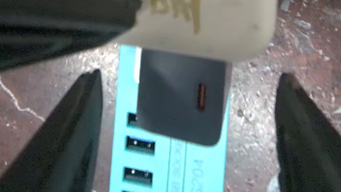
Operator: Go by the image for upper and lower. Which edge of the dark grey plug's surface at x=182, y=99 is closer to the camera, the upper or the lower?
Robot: Upper
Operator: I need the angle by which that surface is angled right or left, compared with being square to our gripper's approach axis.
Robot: 8 degrees left
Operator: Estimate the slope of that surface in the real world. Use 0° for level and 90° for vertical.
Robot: 4 degrees
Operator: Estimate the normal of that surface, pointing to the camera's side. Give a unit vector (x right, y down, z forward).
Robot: [-0.16, 0.51, -0.85]
